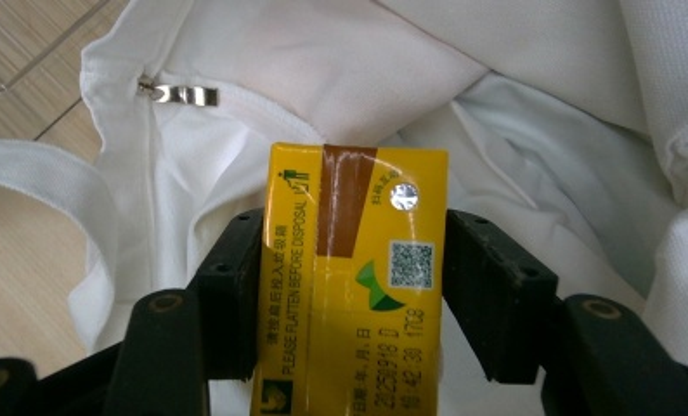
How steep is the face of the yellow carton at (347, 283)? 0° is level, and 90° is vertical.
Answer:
1 degree
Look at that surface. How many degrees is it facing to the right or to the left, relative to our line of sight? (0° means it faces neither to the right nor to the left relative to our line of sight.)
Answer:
1 degree to the right
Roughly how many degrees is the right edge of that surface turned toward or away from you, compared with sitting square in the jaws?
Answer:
3 degrees toward me
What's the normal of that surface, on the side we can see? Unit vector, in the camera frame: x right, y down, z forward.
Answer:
(0.01, -0.10, -0.99)
